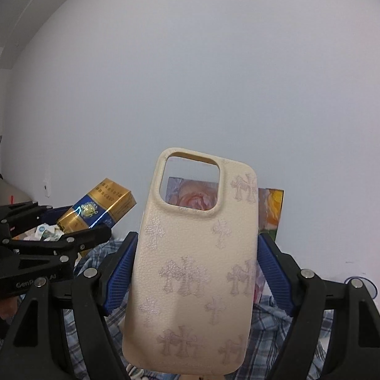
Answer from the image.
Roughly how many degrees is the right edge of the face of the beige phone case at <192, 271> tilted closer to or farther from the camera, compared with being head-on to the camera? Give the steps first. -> Normal (right, down, forward): x=0.12, y=-0.46, z=-0.88
Result: 8° farther from the camera
